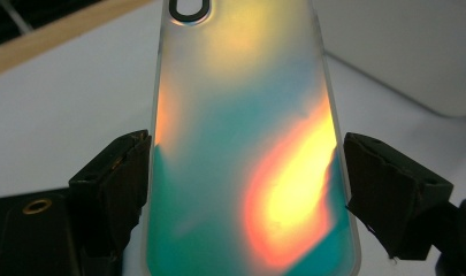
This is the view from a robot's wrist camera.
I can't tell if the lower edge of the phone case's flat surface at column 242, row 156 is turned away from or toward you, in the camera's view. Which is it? Toward.
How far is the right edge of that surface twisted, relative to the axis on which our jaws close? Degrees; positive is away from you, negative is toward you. -2
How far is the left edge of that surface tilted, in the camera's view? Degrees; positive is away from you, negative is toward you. -2
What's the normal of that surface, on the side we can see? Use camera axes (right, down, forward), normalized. [0.00, -0.30, -0.95]
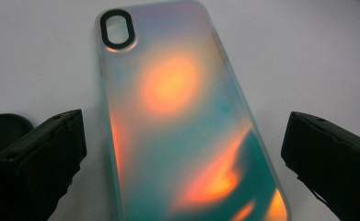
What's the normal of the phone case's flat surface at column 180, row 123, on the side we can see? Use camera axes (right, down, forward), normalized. [0.11, -0.40, -0.91]
